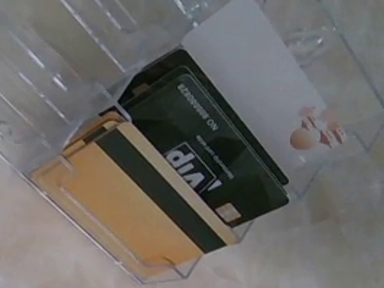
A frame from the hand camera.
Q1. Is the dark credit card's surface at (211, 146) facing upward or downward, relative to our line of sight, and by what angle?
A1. Down by 33 degrees.

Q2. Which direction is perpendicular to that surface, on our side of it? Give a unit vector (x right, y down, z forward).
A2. [0.03, 0.55, -0.84]

